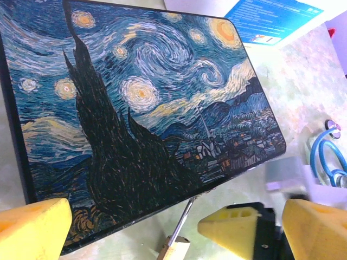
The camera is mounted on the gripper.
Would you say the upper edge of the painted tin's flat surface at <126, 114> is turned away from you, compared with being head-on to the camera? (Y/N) Y
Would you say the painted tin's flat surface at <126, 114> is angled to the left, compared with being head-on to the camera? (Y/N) N
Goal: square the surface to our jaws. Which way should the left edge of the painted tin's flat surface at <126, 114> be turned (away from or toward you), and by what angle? Turn it away from me by 28°
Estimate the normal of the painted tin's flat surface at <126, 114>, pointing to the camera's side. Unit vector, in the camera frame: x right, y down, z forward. [0.46, -0.31, -0.83]
